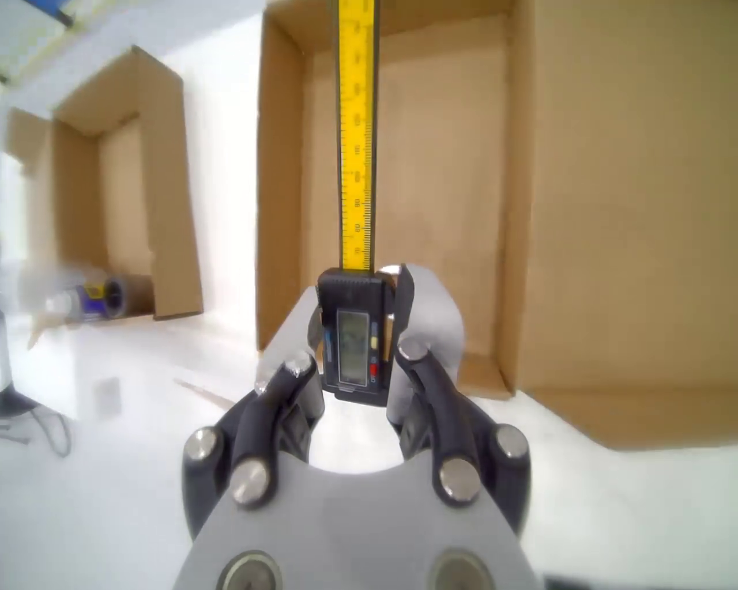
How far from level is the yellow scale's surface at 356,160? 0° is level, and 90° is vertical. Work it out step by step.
Normal (right, down, forward): x=-0.06, y=0.36, z=-0.93
Up: x=-0.33, y=0.07, z=-0.94
Result: 23 deg
